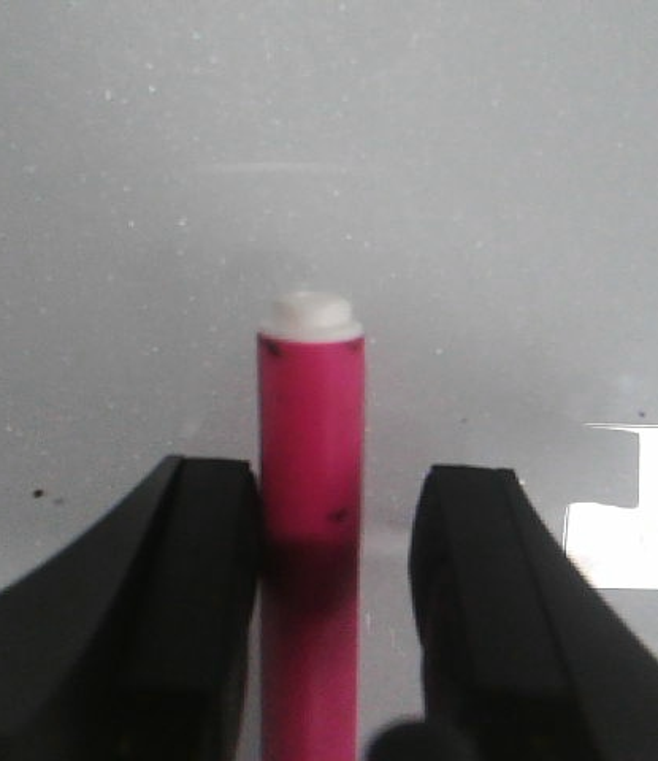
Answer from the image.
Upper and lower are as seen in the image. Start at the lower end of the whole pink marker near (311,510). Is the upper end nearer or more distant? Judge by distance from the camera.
nearer
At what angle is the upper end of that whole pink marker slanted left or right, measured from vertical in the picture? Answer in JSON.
{"direction": "none", "degrees": 0}
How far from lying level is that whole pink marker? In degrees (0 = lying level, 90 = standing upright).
4°
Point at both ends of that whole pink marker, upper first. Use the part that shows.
(313,292) and (310,760)
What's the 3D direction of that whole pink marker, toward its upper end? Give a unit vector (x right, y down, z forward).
[0.01, -0.96, -0.28]
